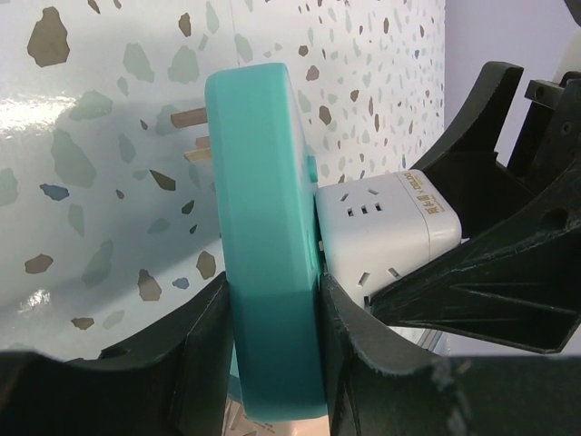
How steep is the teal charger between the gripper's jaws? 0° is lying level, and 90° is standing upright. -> 9 deg
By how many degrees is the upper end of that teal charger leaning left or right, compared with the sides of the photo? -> left by 5 deg
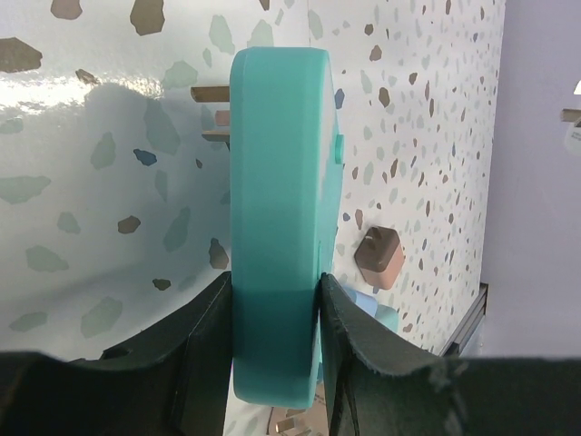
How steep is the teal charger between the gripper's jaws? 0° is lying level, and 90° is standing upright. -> 0 deg
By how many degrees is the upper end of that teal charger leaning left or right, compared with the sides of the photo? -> right by 3 deg
